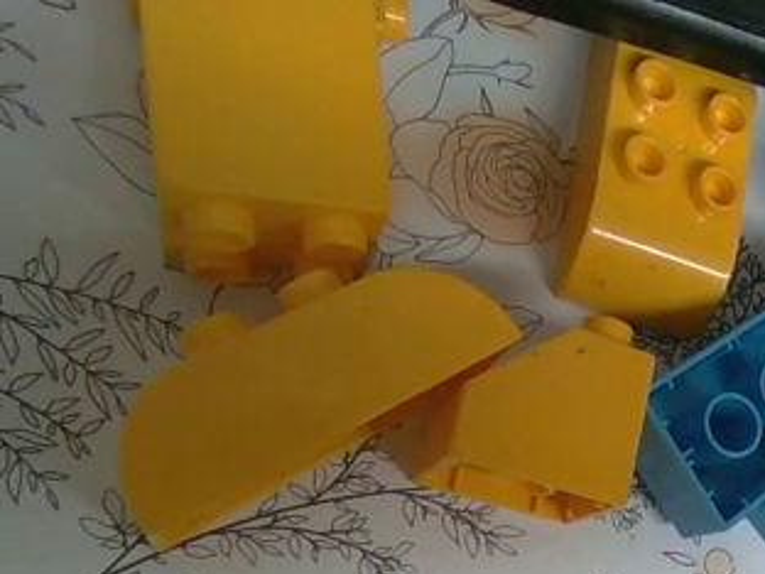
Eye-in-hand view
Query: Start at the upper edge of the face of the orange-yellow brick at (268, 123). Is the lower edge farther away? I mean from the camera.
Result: No
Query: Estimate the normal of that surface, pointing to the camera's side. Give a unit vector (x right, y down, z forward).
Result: (0.17, -0.32, -0.93)
